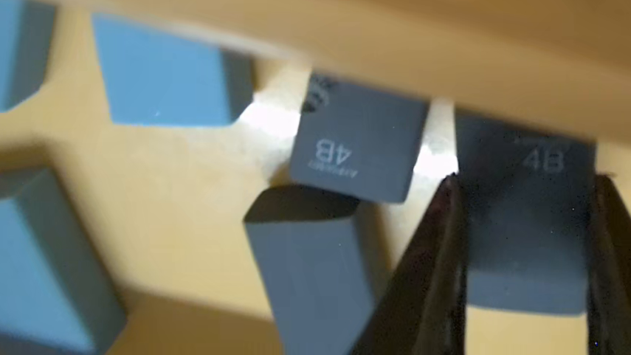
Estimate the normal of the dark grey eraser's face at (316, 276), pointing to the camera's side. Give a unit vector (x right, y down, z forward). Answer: x=-0.41, y=0.59, z=-0.70
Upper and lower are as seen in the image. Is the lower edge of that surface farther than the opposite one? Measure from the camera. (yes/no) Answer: yes
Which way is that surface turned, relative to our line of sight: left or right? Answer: left
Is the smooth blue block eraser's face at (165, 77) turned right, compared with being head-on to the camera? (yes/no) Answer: no
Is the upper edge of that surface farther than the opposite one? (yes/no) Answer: no
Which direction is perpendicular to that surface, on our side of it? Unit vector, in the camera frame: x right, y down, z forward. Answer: x=-0.29, y=0.64, z=-0.71
